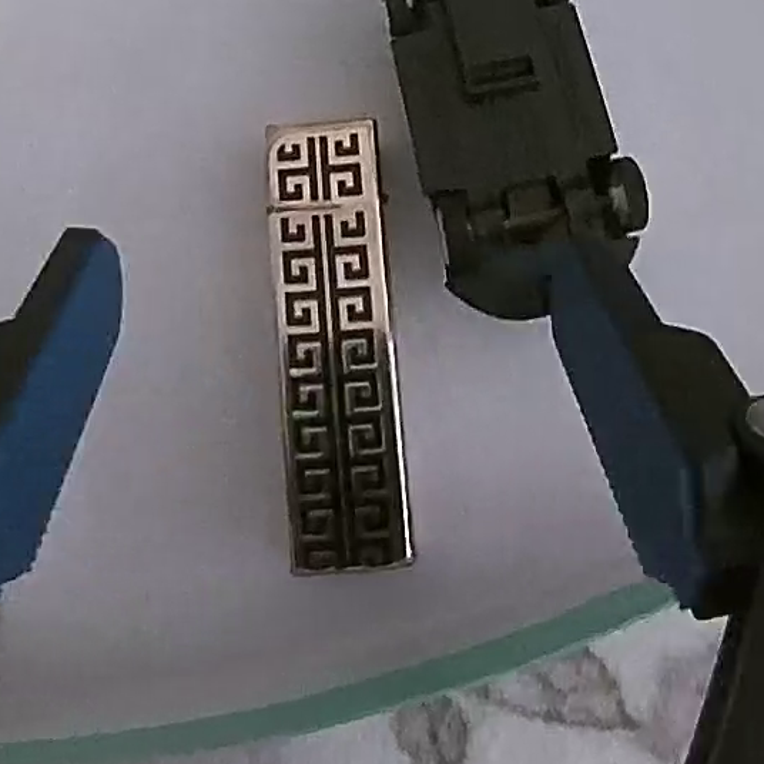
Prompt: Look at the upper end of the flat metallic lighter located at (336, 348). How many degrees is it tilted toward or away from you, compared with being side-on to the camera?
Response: 3 deg away from me

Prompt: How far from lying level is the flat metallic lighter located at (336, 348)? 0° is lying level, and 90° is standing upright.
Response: 2 deg

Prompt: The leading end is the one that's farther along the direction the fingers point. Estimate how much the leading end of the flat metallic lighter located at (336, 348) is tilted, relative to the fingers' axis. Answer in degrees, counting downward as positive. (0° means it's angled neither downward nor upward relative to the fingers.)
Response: -50

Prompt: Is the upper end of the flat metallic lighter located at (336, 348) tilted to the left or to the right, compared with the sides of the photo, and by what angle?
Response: 4 deg to the left

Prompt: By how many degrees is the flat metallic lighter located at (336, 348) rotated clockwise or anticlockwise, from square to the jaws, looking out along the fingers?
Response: 5 deg anticlockwise

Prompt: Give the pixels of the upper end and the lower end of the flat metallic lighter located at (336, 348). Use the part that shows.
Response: (319, 121) and (353, 573)

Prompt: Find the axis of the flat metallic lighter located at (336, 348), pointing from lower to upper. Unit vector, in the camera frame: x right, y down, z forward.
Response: x=-0.08, y=-1.00, z=0.01

